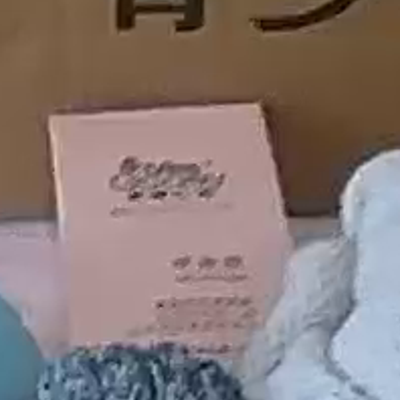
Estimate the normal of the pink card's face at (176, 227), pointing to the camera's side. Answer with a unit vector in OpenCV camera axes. [0.01, -0.81, -0.59]
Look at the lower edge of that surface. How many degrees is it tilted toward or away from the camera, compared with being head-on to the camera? 53° toward.
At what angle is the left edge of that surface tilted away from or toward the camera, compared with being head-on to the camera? 0°.
